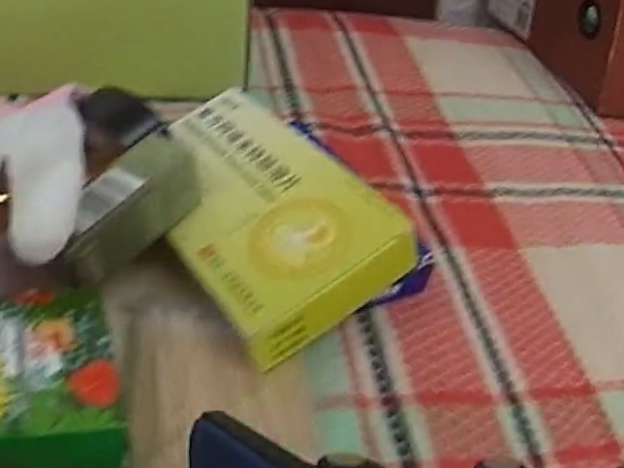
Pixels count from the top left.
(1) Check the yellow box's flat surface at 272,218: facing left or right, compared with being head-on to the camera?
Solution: Left.
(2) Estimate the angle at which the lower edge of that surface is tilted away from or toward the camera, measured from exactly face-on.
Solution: 45° toward the camera.
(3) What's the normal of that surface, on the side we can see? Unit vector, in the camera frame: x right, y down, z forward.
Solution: (-0.18, -0.68, -0.71)
